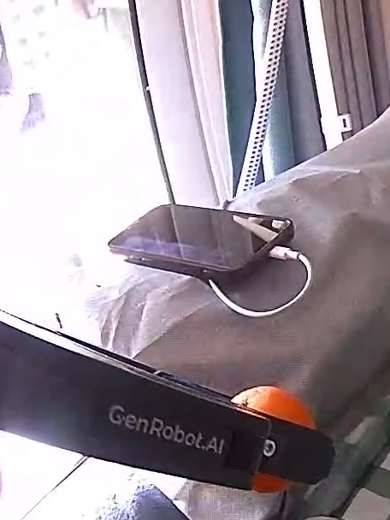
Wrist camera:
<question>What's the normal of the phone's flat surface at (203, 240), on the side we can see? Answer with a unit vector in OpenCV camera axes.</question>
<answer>(-0.27, -0.85, -0.46)</answer>
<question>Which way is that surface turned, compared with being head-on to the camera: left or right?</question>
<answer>Left.</answer>
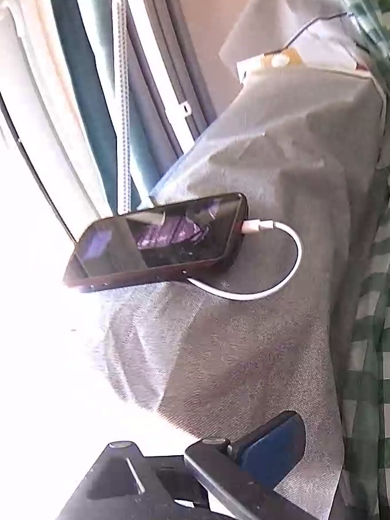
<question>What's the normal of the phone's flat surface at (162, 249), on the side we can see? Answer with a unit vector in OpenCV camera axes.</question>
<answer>(-0.37, -0.69, -0.63)</answer>
